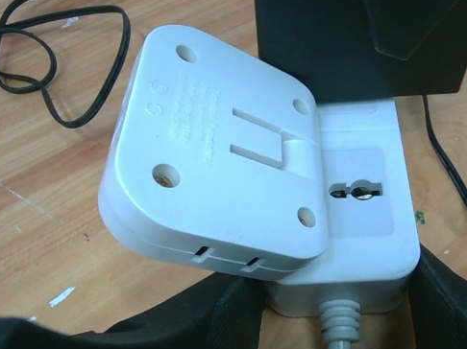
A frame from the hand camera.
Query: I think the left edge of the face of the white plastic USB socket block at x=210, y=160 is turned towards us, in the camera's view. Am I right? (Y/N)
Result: Y
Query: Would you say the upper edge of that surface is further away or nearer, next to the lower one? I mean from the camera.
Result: further away
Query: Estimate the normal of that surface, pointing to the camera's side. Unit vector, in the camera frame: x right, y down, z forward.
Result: (0.43, -0.51, -0.74)
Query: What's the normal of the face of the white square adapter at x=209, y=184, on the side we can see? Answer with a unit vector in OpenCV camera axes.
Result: (0.43, -0.52, -0.74)
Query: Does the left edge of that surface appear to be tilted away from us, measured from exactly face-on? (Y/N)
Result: N
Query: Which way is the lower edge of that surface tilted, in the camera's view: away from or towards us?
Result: towards us
